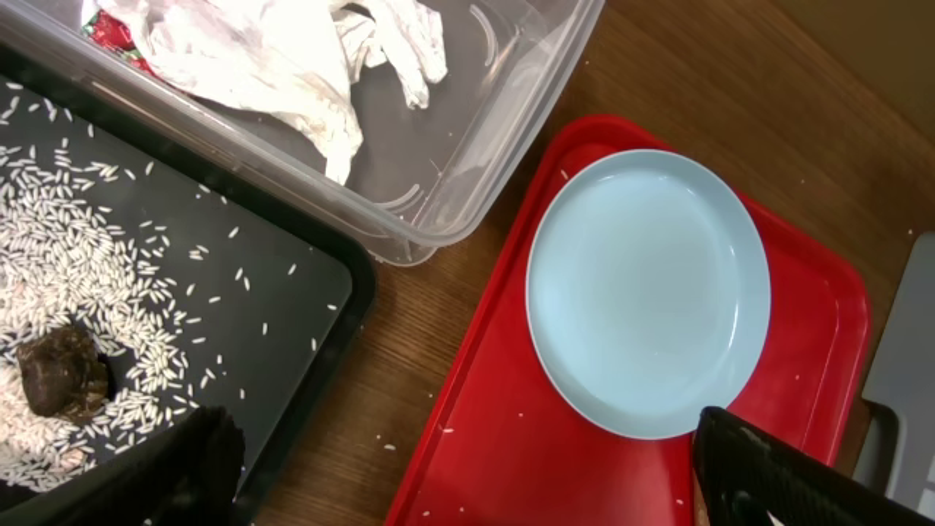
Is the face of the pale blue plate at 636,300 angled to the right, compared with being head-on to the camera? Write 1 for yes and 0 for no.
1
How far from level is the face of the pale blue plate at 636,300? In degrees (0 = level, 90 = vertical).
2 degrees
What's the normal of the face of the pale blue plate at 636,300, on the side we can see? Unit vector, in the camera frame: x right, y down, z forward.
x=0.27, y=-0.04, z=-0.96
